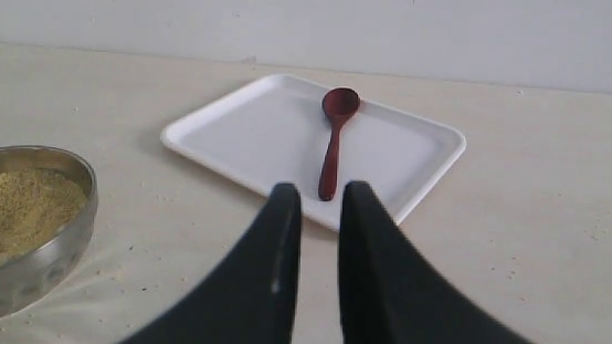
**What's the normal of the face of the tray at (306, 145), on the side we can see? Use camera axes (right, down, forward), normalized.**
[-0.01, -0.82, -0.58]

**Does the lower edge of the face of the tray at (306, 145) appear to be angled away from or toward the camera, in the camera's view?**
toward the camera

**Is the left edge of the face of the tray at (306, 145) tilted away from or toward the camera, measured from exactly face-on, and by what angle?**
1 degree away from the camera

